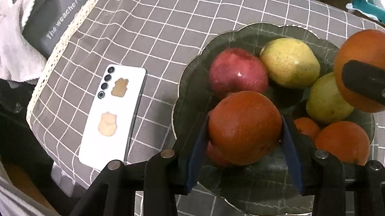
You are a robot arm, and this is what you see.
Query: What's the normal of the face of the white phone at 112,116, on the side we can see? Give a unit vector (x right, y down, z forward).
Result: (-0.06, -0.39, -0.92)
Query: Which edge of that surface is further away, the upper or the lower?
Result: Upper
